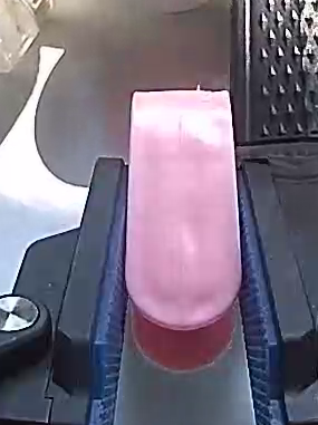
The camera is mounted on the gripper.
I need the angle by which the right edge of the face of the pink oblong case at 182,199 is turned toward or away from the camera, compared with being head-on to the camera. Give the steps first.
Normal (right, down, forward): (-0.10, -0.46, -0.88)
Result: toward the camera by 5°
